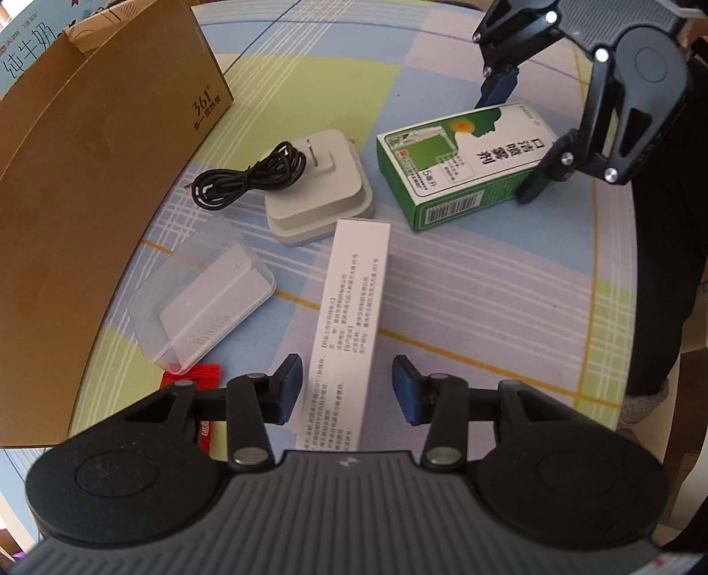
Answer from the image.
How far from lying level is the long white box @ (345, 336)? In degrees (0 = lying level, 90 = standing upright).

0°

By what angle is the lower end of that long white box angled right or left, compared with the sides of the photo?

left by 9°

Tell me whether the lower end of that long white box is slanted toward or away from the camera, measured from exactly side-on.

toward the camera

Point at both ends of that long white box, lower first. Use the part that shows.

(326, 453) and (365, 218)

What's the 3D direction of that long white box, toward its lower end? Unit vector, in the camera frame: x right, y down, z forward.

[-0.16, 0.94, -0.29]

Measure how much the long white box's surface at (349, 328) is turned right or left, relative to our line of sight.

left by 6°

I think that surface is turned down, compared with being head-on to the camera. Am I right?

no

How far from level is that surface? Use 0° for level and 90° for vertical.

1°

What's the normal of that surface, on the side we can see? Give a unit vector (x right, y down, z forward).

[-0.08, -0.31, -0.95]

